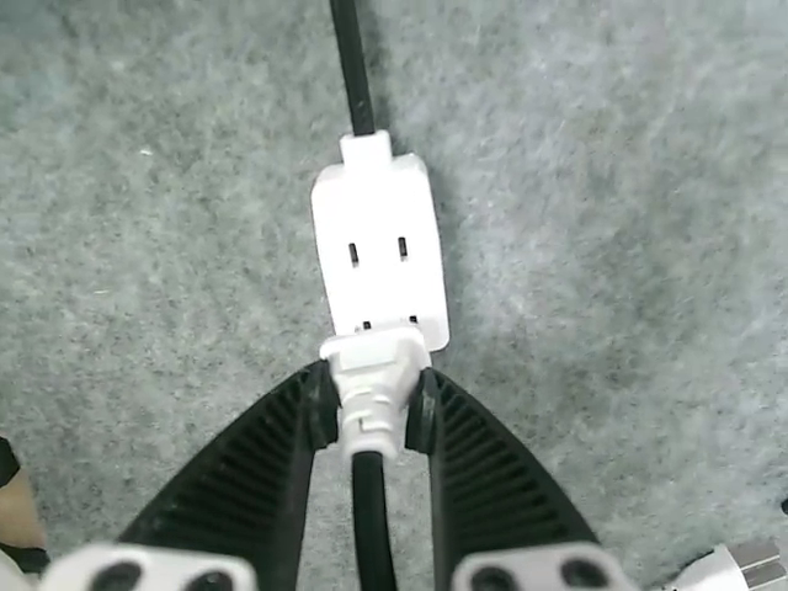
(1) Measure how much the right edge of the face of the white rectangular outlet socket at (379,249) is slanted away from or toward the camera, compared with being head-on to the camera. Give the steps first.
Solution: Normal (right, down, forward): [0.05, 0.39, -0.92]
Result: 1 deg away from the camera
